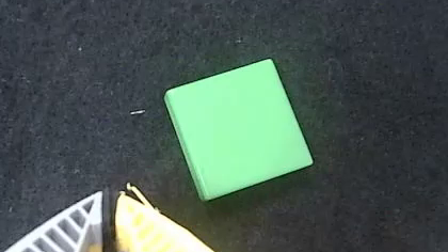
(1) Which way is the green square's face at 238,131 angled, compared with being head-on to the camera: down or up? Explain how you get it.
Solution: Normal (right, down, forward): (0.21, -0.18, -0.96)
Result: Up.
